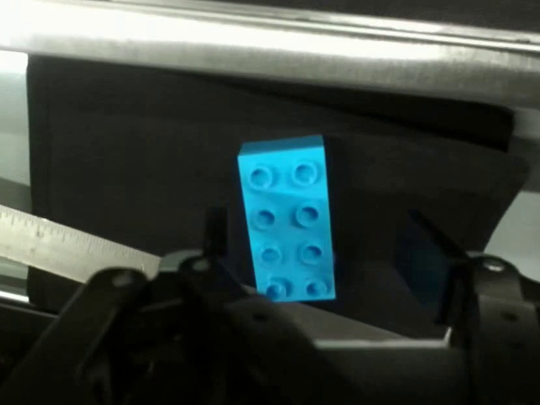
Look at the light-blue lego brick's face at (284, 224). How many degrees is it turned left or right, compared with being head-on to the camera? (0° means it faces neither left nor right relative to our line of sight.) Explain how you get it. Normal (right, down, forward): (-0.03, 0.32, -0.95)
Result: 0°
